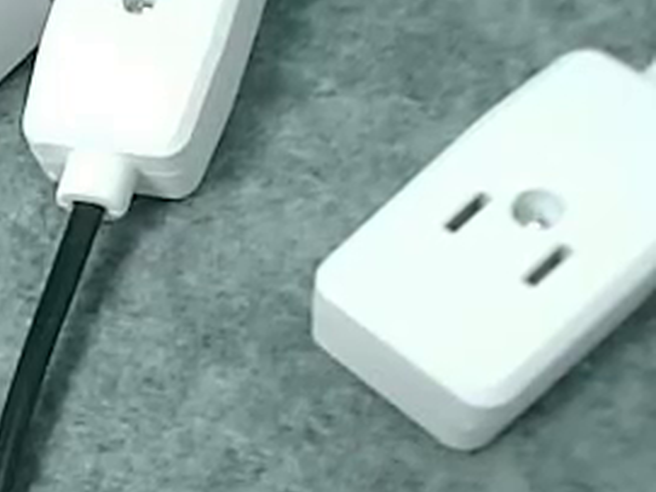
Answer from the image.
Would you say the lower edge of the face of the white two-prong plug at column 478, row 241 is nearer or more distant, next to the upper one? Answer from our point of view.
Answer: Nearer
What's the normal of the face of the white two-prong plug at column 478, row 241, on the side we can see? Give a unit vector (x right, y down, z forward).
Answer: [-0.01, -0.50, -0.87]
